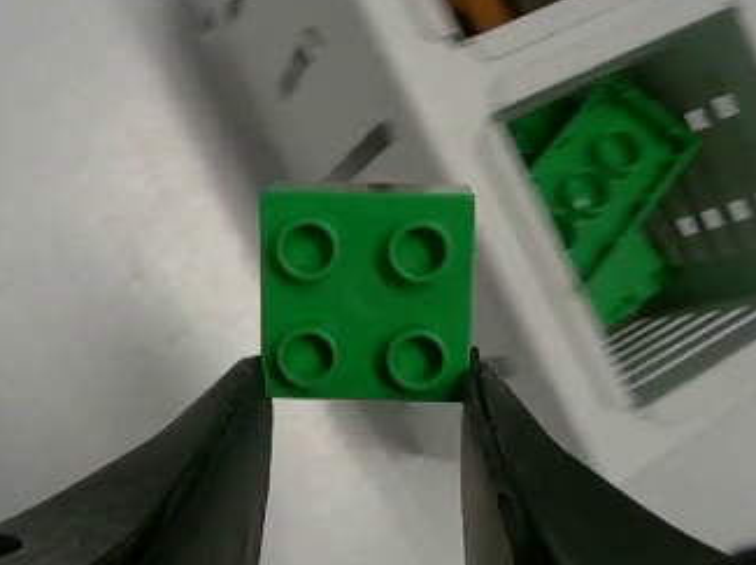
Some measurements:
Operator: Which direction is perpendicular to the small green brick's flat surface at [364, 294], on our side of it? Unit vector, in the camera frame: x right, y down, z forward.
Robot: [-0.04, 0.15, -0.99]
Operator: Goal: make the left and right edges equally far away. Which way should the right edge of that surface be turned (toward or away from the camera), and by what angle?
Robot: Turn it 3° away from the camera.
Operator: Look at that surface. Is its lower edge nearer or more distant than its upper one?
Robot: More distant.
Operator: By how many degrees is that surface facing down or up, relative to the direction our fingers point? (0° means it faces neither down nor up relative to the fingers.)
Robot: 42° up.
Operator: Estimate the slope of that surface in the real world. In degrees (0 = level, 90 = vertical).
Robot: 23°.
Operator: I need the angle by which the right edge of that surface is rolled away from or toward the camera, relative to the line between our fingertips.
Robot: 0°.
